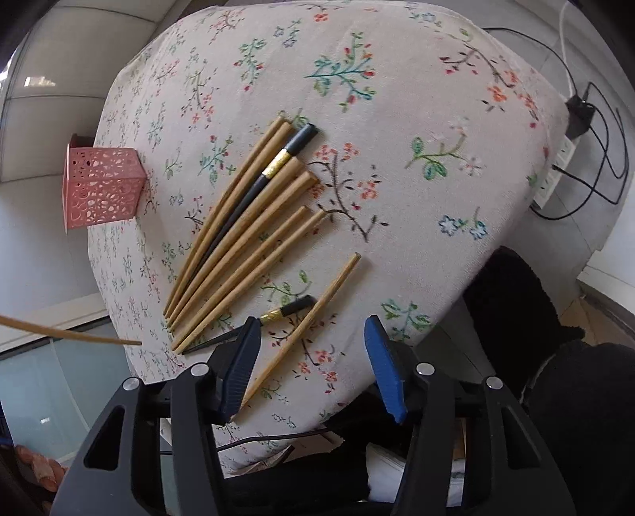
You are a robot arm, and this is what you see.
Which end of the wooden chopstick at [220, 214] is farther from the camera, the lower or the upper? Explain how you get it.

Ends: upper [287, 121]; lower [167, 316]
Axis, lower to upper (right, down, forward): x=0.65, y=-0.61, z=-0.45
Result: the lower end

